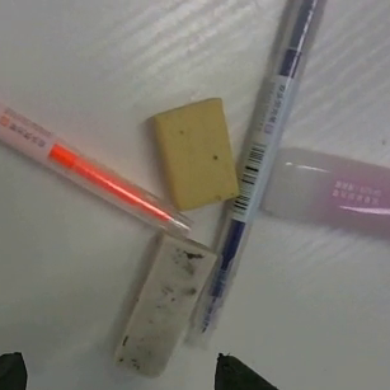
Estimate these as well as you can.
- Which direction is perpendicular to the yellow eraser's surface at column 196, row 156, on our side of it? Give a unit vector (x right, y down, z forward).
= [0.16, 0.20, -0.97]
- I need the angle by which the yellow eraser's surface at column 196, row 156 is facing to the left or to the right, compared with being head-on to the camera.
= Right by 10 degrees
